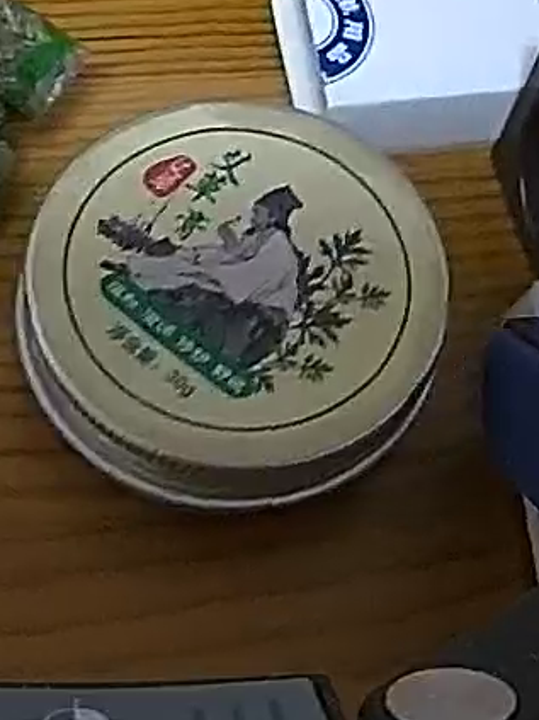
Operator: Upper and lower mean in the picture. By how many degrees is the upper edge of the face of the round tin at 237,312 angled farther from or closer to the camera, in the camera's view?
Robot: farther from the camera by 28 degrees
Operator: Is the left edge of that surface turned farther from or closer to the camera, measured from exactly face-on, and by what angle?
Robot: closer to the camera by 6 degrees
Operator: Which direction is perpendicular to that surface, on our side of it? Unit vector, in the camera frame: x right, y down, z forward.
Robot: (0.12, -0.43, -0.89)
